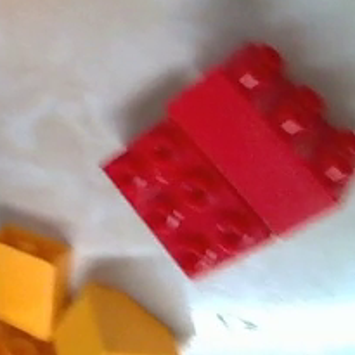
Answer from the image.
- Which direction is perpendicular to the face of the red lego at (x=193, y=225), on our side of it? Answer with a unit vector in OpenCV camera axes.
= [-0.33, 0.37, -0.87]
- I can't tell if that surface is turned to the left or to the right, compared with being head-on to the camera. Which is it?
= to the left
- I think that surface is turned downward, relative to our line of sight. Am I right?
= yes
